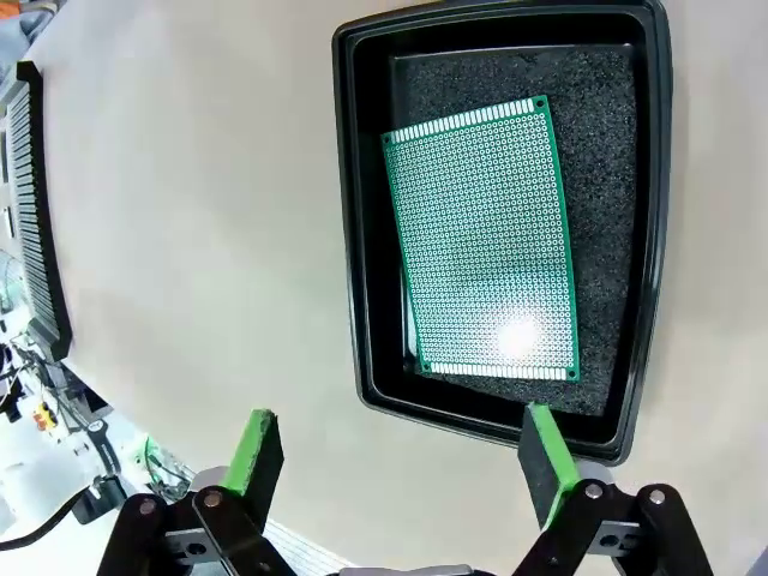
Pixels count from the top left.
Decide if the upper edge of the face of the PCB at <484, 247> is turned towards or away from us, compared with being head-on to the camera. towards
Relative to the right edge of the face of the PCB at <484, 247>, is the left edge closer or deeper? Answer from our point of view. deeper
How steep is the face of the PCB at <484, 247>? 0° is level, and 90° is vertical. 1 deg
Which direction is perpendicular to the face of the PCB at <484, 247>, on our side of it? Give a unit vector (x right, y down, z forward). x=-0.52, y=0.28, z=-0.81
